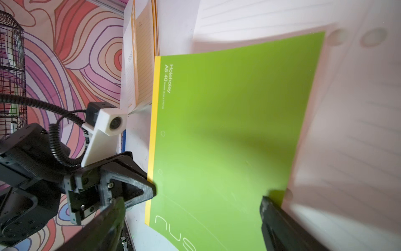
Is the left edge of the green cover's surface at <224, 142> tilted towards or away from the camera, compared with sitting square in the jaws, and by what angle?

Away by 38°

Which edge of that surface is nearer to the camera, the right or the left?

Right

